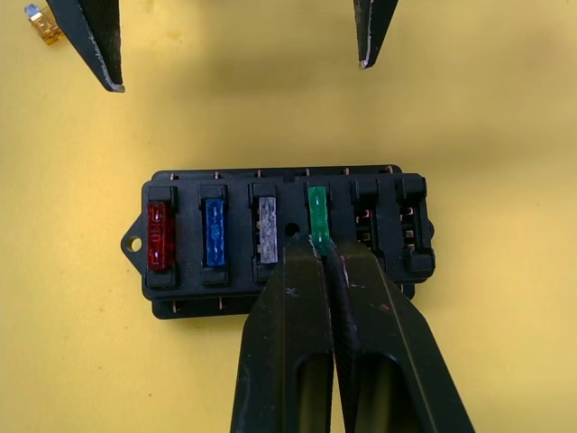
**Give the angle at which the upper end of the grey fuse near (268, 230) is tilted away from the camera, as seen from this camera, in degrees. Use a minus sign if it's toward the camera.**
9

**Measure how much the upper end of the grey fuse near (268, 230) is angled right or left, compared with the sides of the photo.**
left by 1°

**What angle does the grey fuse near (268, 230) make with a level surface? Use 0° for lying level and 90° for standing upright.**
1°

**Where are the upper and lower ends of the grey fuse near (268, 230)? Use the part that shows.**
(267, 197) and (268, 263)

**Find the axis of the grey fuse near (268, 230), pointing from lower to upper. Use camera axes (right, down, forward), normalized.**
[-0.03, -0.98, 0.19]

